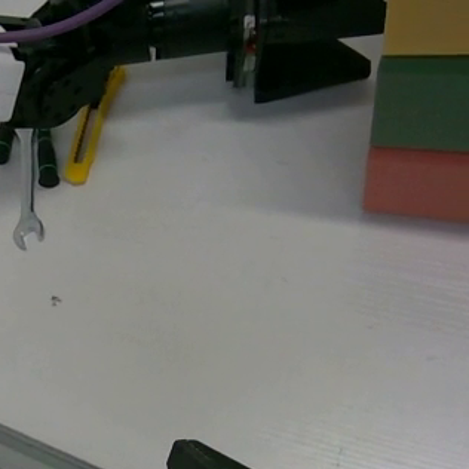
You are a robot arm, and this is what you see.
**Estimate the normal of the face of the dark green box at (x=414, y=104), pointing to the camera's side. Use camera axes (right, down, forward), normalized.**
[-0.28, 0.85, -0.44]

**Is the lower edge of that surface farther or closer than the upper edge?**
Farther

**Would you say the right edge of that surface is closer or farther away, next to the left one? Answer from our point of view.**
Closer

